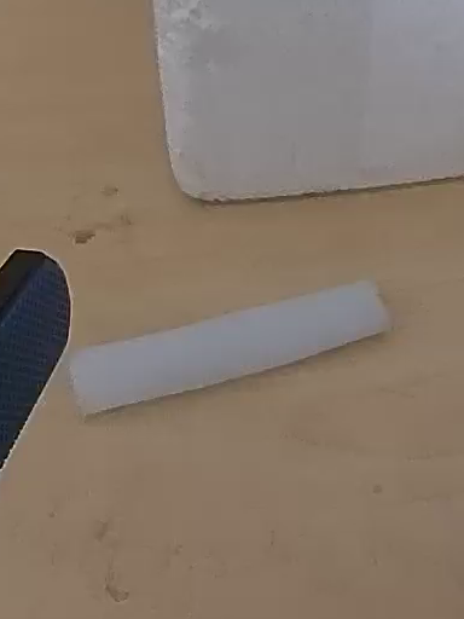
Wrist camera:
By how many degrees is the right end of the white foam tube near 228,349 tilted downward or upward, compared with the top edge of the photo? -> 15 deg upward
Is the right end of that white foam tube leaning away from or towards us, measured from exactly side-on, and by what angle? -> 8 deg away from us
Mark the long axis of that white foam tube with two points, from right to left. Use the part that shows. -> 385,303 and 70,387
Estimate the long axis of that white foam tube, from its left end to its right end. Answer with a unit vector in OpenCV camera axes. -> (0.95, -0.26, 0.15)
